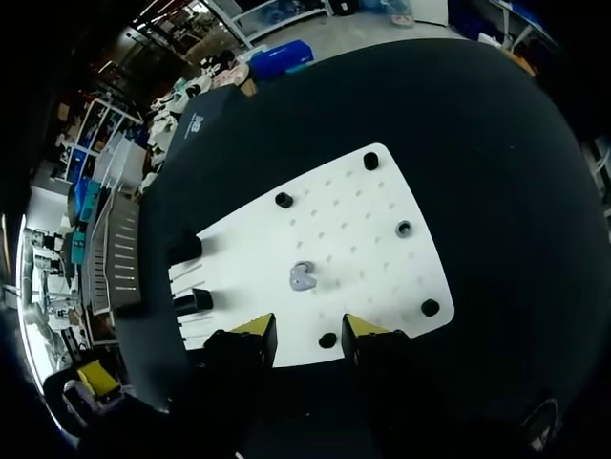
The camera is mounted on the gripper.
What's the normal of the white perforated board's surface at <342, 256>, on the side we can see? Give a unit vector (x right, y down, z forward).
x=-0.36, y=-0.19, z=-0.91
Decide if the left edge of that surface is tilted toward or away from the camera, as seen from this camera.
away
